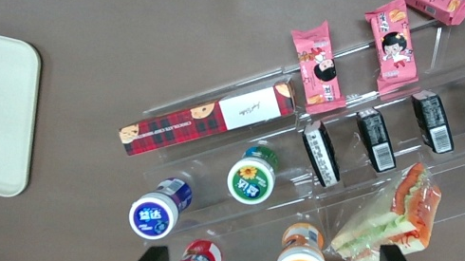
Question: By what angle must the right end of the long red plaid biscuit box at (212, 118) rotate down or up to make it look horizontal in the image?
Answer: Turn it down by 16°.

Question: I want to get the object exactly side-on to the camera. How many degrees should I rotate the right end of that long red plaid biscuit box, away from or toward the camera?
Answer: Turn it away from the camera by 18°.

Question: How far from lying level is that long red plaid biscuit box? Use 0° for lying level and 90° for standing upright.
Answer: 0°.

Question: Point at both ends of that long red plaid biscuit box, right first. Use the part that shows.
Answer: (294, 94) and (122, 144)

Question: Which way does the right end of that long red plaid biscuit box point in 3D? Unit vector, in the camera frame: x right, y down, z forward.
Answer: x=0.93, y=-0.26, z=-0.25

